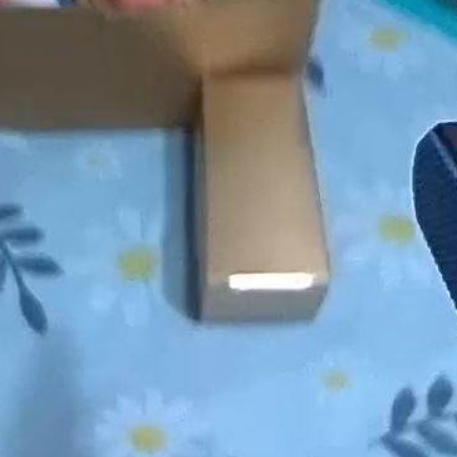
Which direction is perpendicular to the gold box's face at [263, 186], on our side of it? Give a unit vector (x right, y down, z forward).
x=0.07, y=-0.53, z=-0.85

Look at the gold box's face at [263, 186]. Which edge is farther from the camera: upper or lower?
The upper edge

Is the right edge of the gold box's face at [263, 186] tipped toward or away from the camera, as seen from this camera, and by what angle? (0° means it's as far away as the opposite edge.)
Away from the camera by 7 degrees

